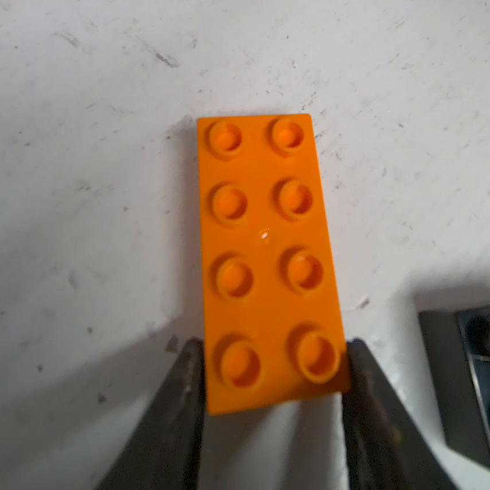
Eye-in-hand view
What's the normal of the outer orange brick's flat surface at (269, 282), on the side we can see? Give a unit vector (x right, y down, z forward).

(0.03, -0.15, -0.99)

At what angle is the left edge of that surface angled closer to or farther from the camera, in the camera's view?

5 degrees closer to the camera

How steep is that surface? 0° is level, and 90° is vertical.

4 degrees

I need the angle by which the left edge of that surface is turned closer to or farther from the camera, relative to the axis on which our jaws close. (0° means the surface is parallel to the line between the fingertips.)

6 degrees closer to the camera

